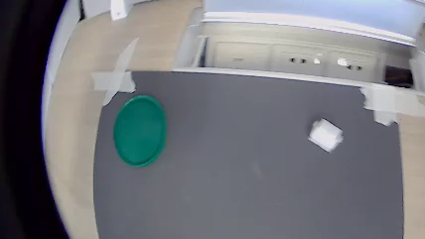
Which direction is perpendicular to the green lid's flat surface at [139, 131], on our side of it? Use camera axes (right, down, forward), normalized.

(-0.15, -0.37, -0.92)

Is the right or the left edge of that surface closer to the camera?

right

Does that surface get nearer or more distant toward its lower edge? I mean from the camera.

nearer

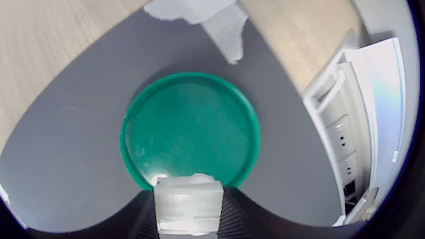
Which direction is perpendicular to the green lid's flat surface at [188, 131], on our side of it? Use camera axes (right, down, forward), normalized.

(0.24, 0.11, -0.96)

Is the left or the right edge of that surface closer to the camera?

left

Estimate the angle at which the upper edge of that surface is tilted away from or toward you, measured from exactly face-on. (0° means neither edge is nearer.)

toward by 10 deg

